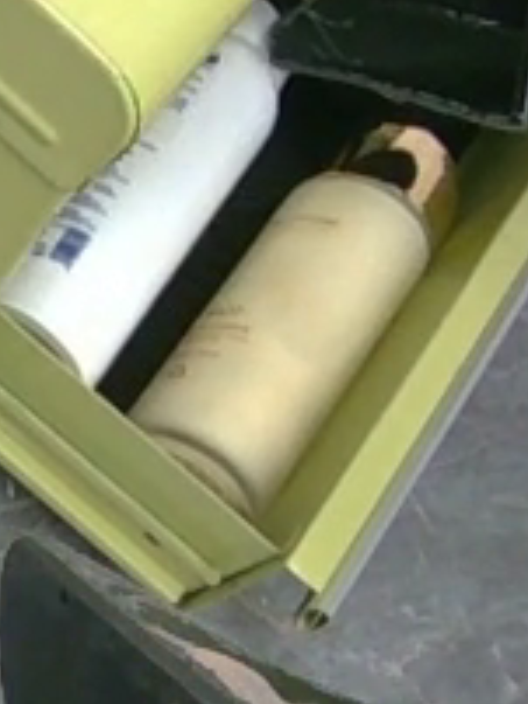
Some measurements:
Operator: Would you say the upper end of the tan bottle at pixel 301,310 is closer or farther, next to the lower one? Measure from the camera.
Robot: farther
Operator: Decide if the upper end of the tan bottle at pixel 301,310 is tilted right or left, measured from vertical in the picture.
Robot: right
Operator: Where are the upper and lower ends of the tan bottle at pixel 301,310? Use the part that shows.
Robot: 427,132 and 183,477
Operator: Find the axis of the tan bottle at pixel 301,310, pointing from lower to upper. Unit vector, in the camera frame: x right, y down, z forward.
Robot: x=0.42, y=-0.65, z=0.64
